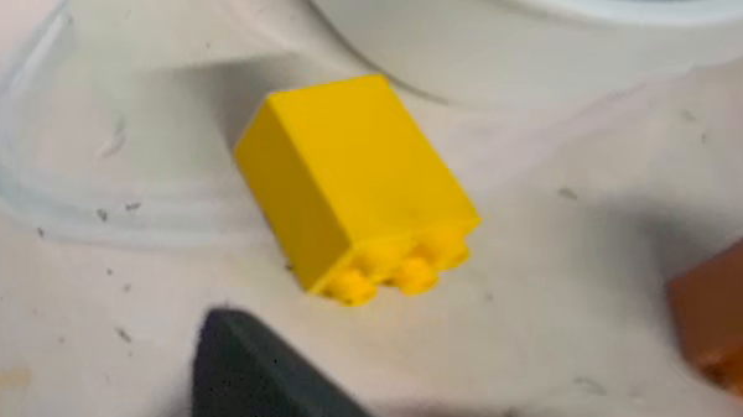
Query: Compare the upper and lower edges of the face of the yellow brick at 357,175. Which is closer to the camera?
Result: the lower edge
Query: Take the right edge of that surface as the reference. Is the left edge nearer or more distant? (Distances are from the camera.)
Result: nearer
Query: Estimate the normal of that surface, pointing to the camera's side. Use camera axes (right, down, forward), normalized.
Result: [0.37, -0.42, -0.83]
